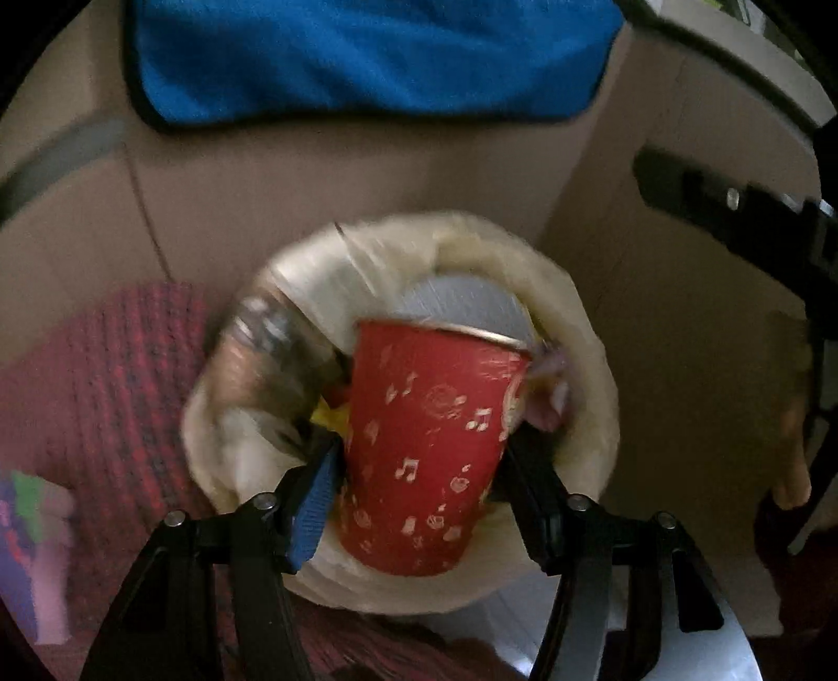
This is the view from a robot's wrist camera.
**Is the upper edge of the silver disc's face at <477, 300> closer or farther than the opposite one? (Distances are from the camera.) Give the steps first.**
Normal (right, down, forward): [-0.05, -0.22, -0.97]
Result: farther

